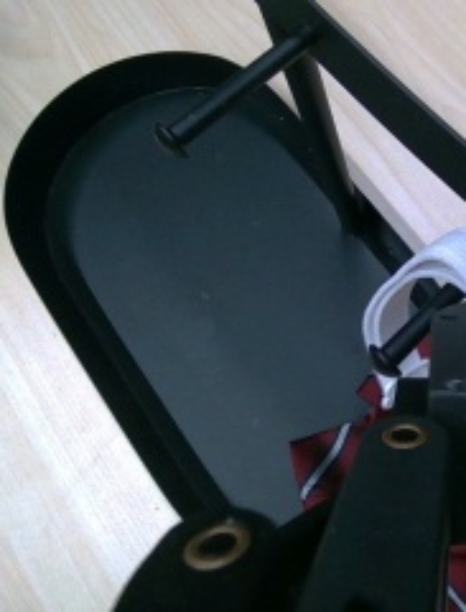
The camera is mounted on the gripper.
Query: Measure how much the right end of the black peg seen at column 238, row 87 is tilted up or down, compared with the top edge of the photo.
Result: 37° up
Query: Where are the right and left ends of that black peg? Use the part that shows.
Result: column 314, row 31 and column 162, row 145
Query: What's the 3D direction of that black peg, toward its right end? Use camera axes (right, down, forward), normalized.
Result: (0.74, -0.66, -0.08)
